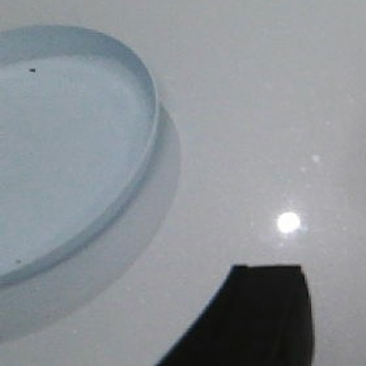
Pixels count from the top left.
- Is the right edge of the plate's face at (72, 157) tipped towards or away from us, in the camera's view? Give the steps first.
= Normal (right, down, forward): (-0.30, -0.55, -0.78)
Result: Towards
